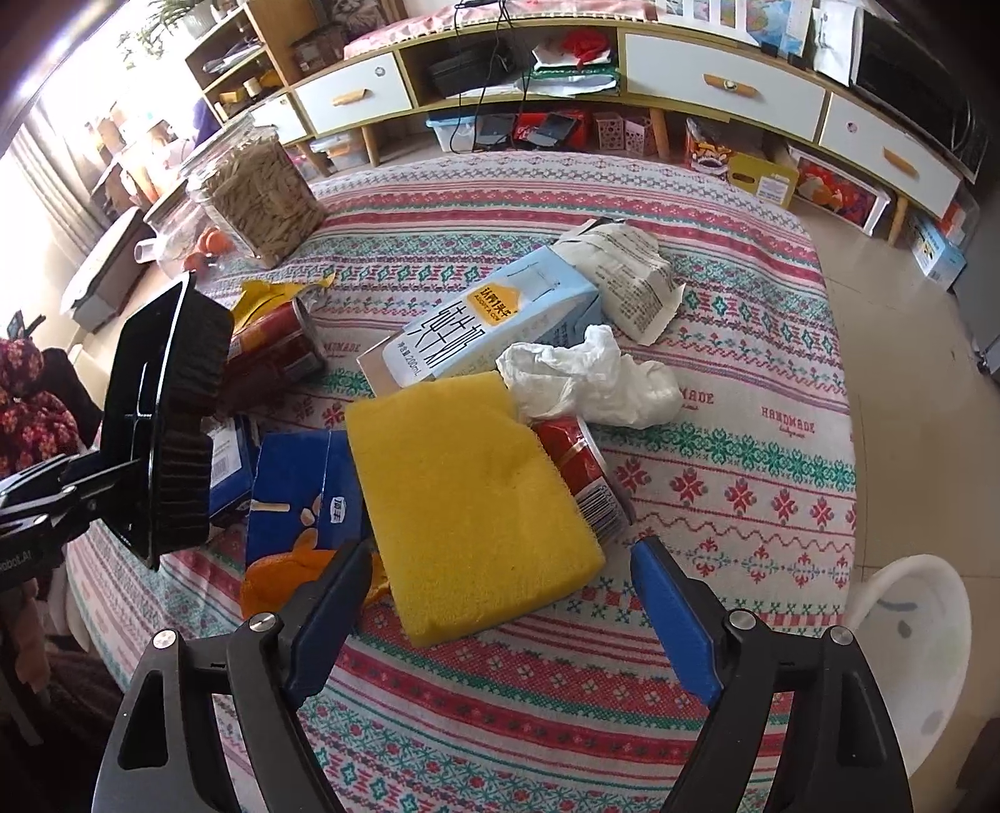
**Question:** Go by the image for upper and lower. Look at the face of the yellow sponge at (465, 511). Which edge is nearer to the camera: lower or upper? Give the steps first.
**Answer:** Normal (right, down, forward): [0.02, -0.60, -0.80]
Result: The lower edge

